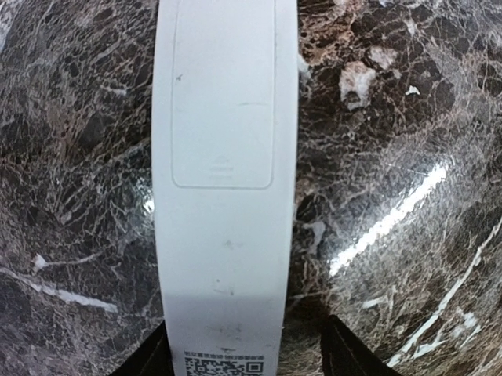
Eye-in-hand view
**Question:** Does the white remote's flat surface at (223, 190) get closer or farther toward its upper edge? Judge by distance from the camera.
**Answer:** closer

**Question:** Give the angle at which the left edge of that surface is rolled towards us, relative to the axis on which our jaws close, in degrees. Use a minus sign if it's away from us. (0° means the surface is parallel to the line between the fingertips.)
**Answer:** 0

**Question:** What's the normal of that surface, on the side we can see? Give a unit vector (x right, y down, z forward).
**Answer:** x=0.01, y=0.16, z=-0.99

